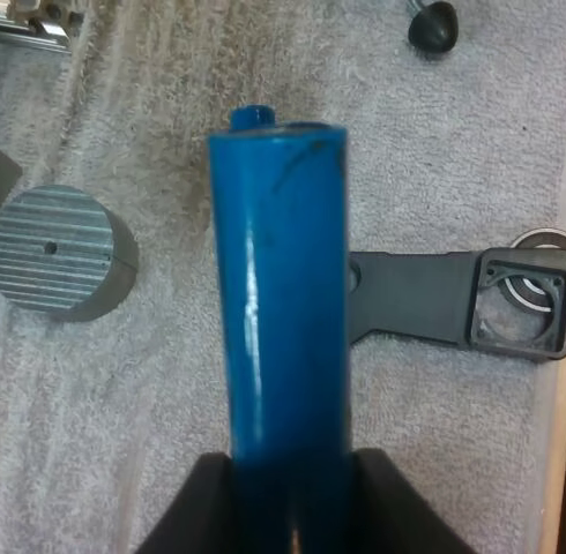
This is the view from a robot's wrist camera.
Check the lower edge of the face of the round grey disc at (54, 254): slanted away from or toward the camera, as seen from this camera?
Toward
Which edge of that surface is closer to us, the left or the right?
Right
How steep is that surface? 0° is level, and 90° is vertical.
2°
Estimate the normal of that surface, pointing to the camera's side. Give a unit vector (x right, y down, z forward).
x=-0.09, y=-0.15, z=-0.98
